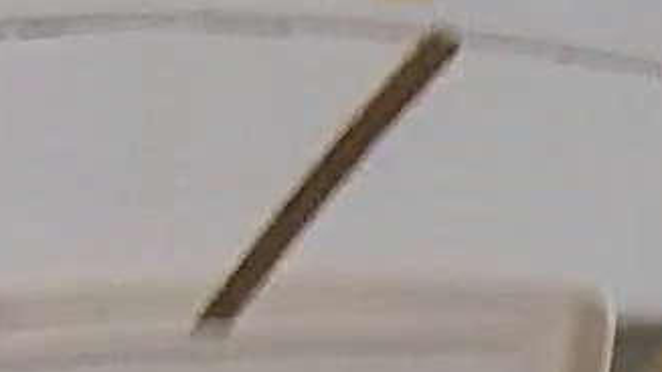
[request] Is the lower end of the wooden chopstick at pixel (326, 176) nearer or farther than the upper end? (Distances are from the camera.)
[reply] farther
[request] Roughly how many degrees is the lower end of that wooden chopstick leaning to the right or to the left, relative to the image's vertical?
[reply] 40 degrees left
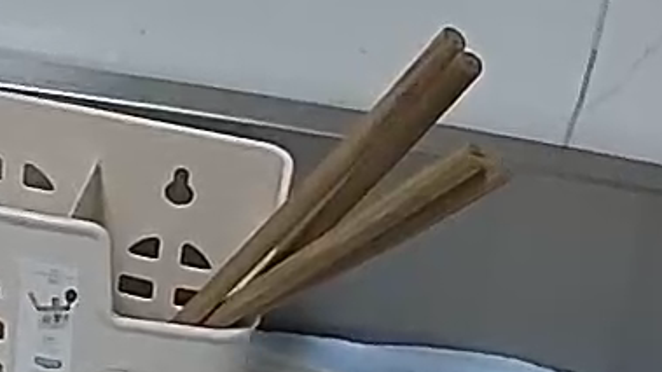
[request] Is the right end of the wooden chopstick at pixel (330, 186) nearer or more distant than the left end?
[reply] nearer
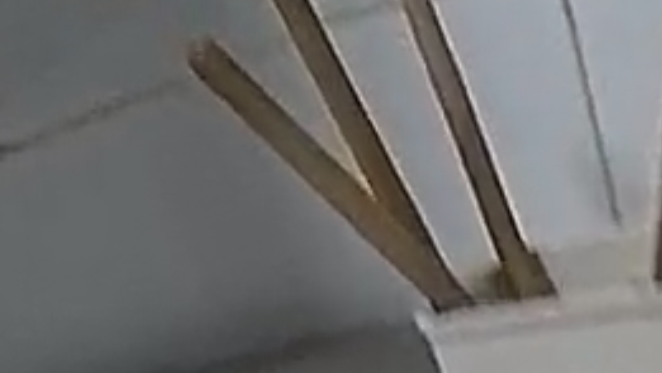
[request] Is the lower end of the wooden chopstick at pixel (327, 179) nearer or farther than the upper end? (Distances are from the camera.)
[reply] farther
